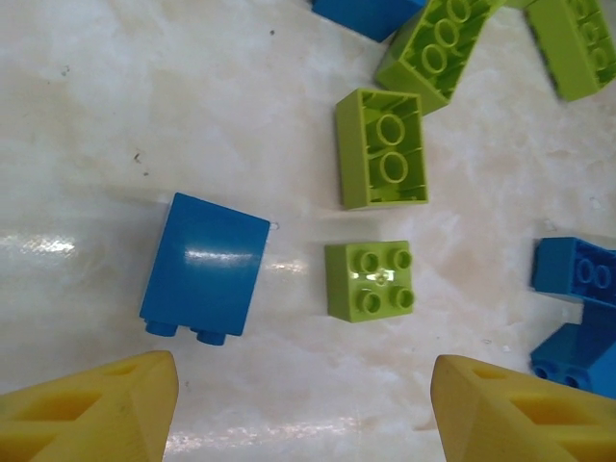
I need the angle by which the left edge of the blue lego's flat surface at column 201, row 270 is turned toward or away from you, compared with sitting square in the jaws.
toward by 22 degrees
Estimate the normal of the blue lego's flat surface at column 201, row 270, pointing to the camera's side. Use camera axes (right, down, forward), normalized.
(0.38, -0.04, -0.92)
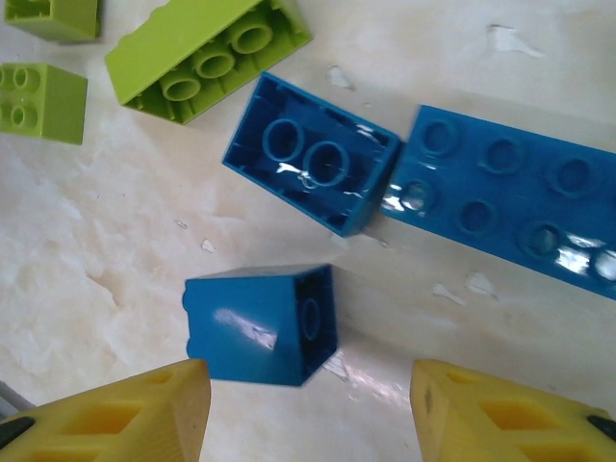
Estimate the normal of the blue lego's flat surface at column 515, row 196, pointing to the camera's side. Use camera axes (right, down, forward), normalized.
(-0.38, 0.00, -0.92)
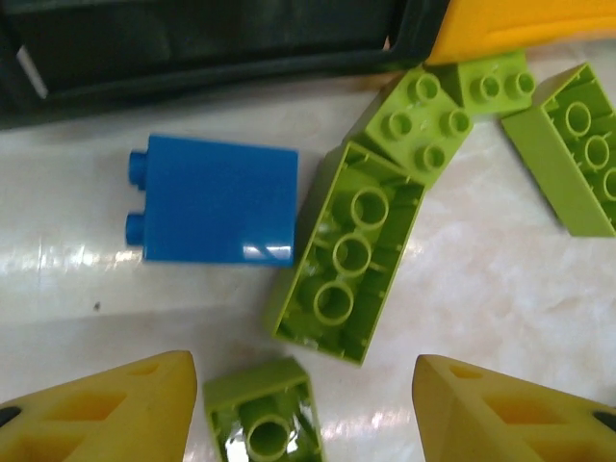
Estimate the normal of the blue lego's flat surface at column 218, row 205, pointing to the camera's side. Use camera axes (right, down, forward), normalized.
(0.29, 0.02, -0.96)
